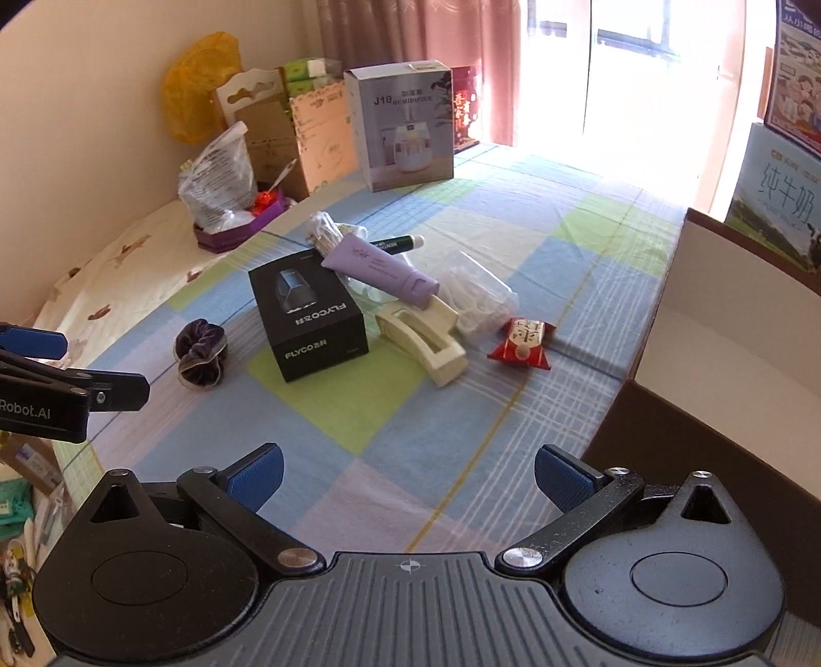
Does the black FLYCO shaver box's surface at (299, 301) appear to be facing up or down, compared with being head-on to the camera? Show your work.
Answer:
Normal (right, down, forward): [-0.04, -0.72, -0.70]
Result: up
